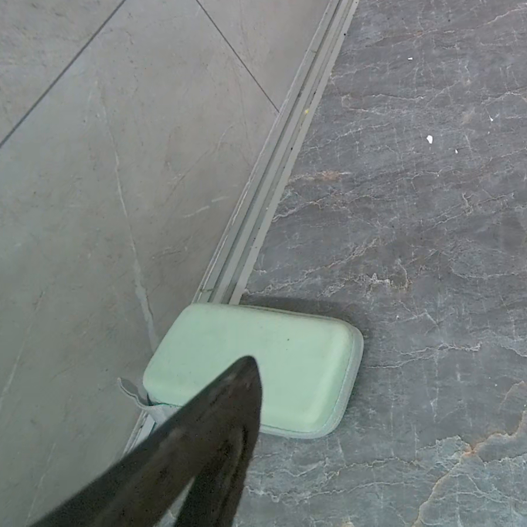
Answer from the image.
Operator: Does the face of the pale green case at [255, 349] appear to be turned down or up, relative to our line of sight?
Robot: Up
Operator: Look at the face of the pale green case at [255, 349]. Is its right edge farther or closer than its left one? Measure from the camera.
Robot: Closer
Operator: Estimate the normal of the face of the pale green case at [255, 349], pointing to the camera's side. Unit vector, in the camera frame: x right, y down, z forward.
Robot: [-0.53, -0.45, -0.72]
